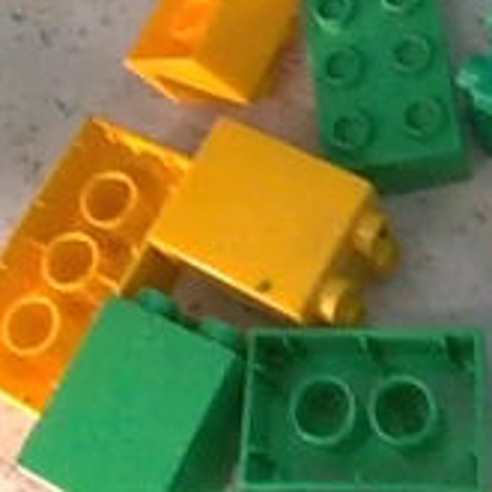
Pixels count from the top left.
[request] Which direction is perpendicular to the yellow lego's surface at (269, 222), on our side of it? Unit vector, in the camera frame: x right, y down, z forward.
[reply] (-0.26, -0.32, -0.91)
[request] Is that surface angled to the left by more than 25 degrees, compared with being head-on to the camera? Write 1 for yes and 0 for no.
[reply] 0
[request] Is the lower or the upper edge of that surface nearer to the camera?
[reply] lower
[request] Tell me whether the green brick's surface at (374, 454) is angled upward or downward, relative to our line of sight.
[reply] up
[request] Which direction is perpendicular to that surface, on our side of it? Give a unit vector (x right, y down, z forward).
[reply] (-0.21, -0.40, -0.89)
